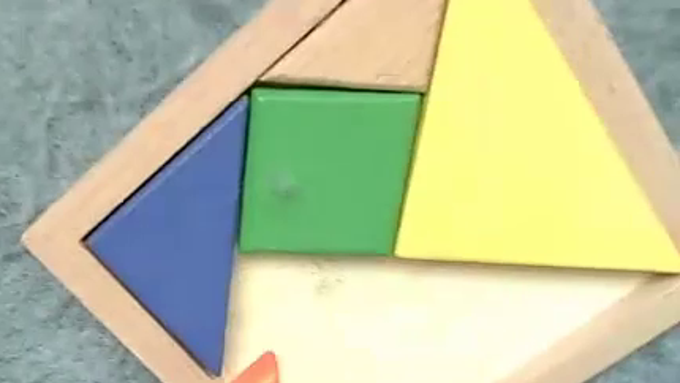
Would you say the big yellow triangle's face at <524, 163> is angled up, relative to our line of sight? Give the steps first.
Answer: Normal (right, down, forward): (0.21, 0.22, -0.95)
Result: Nope
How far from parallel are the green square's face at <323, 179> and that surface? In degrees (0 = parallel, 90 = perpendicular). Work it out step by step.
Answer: Normal (right, down, forward): (0.17, 0.23, -0.96)
Other normal: (0.21, 0.22, -0.95)
Result: 2°
